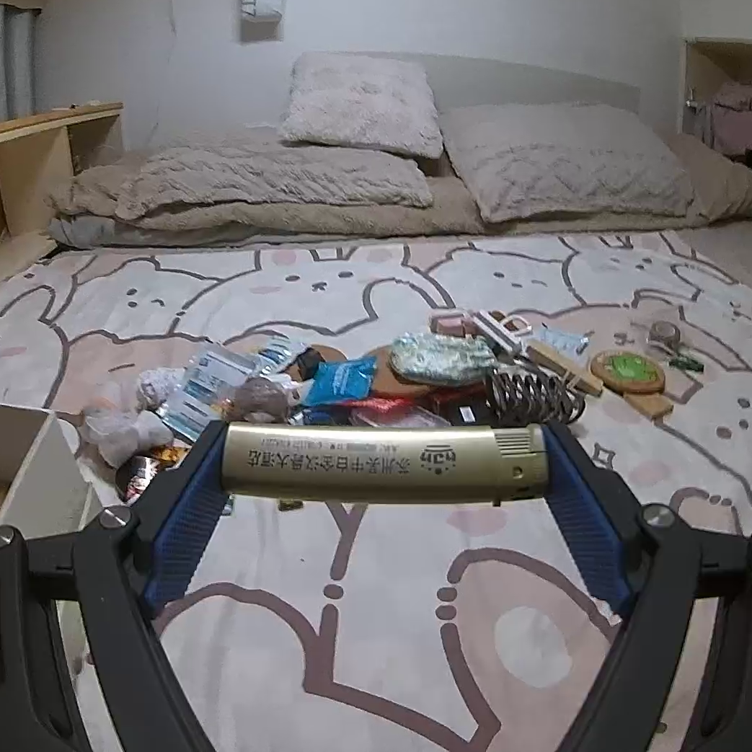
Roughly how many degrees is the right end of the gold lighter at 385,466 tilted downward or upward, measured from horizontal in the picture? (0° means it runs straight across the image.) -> 0 deg.
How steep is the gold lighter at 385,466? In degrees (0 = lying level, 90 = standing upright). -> 2 deg.
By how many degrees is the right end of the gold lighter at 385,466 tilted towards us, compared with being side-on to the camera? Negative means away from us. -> 3
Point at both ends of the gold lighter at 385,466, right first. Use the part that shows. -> 547,459 and 222,459
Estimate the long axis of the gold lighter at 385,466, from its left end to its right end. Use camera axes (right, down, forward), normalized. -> (1.00, -0.01, -0.07)
